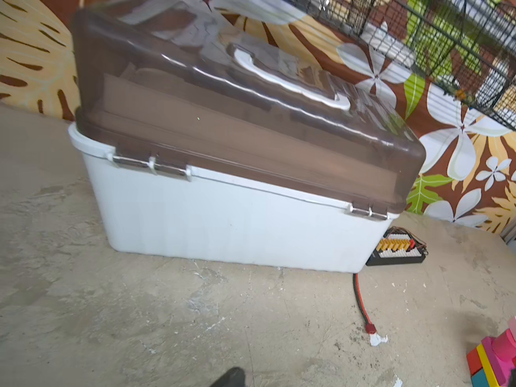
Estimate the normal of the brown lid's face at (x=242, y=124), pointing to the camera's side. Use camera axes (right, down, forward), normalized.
(-0.07, 0.51, -0.86)

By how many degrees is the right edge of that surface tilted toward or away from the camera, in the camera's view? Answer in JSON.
{"direction": "toward", "degrees": 7}

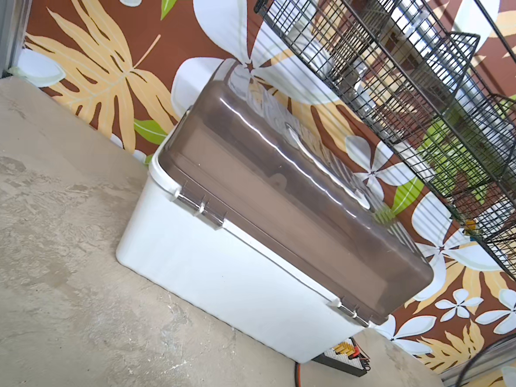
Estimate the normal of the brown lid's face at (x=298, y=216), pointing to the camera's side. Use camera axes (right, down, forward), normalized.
(0.04, 0.38, -0.92)

